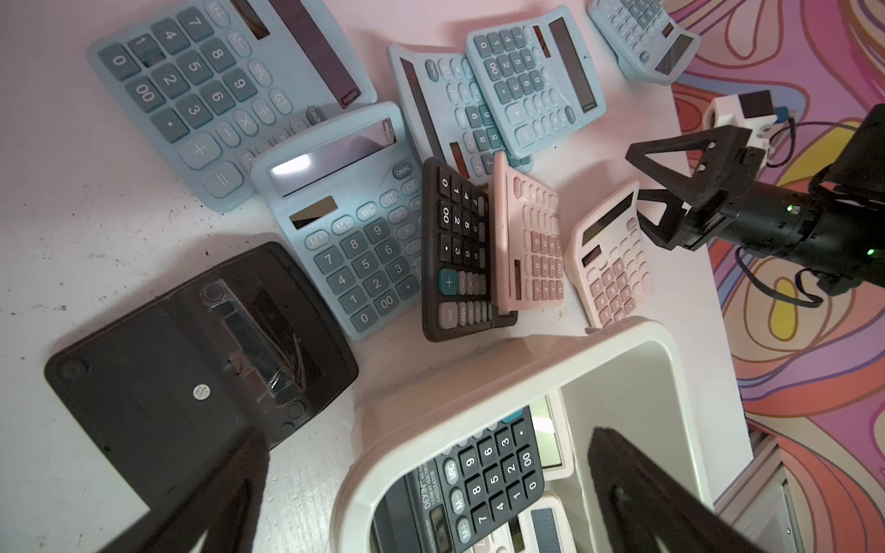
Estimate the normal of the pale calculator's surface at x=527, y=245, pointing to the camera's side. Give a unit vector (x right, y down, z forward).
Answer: (0.71, -0.04, -0.70)
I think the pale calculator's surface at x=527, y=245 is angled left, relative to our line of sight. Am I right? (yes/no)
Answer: no
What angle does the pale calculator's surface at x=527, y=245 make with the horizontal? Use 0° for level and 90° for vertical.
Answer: 22 degrees
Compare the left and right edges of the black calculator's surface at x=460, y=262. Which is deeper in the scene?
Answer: right
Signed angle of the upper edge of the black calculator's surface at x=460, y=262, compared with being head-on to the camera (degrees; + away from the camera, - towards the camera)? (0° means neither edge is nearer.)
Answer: 4
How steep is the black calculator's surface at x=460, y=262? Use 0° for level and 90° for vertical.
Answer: 28 degrees
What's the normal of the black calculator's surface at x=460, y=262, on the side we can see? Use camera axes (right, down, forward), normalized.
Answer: (0.79, -0.01, -0.62)
